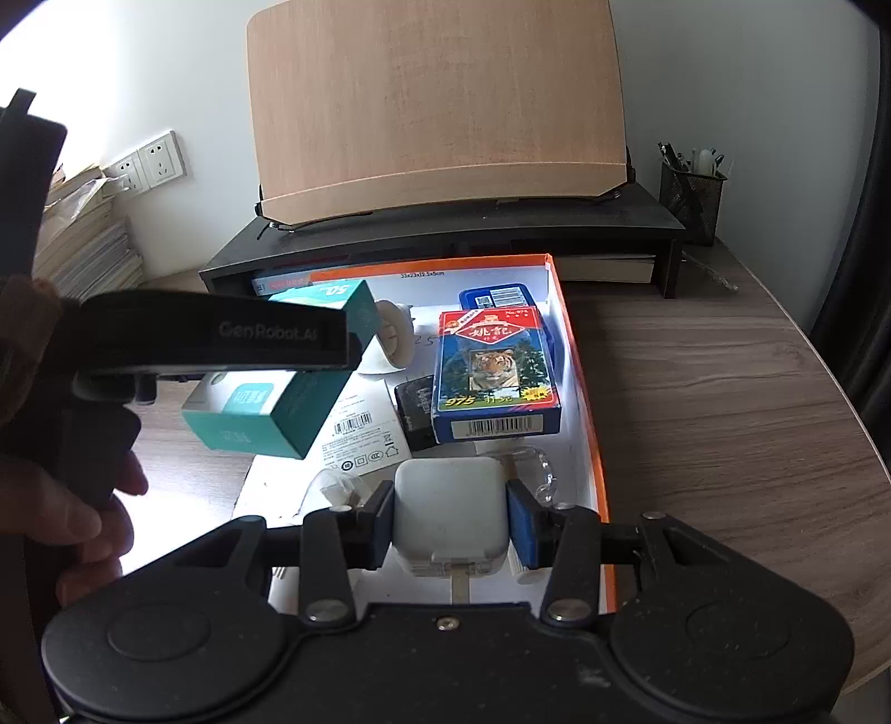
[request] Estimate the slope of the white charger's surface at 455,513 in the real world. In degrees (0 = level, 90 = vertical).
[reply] 9°.
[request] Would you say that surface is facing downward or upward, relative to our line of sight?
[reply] Upward.
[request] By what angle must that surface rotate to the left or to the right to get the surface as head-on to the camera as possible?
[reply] Turn it 6° to the right.
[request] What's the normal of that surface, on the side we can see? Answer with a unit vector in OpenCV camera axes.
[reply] x=-0.11, y=-0.65, z=-0.75
